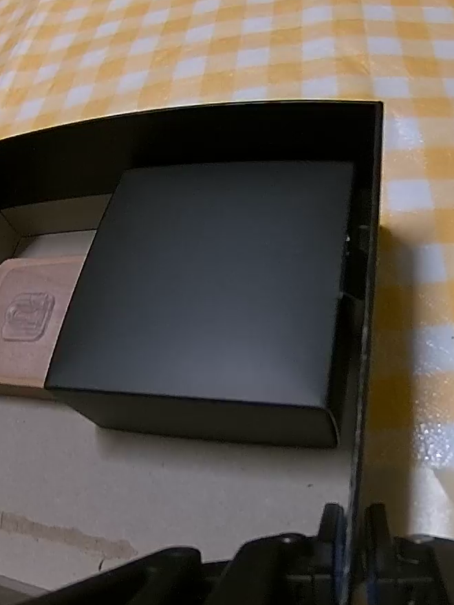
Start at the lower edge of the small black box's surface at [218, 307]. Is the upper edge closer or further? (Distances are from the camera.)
Further
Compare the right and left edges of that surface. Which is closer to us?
Right
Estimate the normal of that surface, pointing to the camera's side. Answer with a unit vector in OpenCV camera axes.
(-0.26, -0.49, -0.84)
